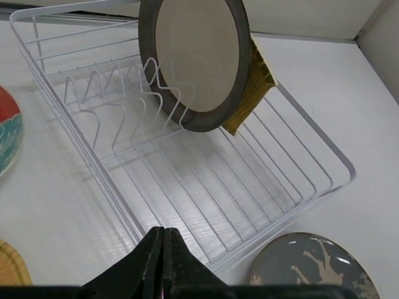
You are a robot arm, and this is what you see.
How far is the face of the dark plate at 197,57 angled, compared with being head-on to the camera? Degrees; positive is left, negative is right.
48
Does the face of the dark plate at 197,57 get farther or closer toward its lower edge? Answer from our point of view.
Farther
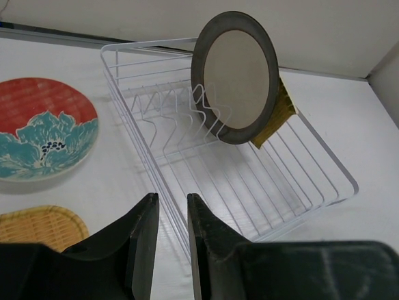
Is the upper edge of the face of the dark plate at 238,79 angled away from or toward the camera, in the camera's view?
Toward
